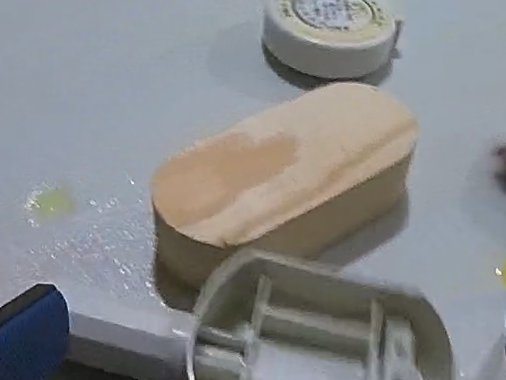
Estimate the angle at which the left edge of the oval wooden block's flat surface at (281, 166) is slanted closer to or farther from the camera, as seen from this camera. closer by 6°
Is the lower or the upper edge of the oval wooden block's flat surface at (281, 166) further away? upper
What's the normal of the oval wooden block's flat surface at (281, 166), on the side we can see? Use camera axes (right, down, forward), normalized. (0.05, -0.63, -0.77)
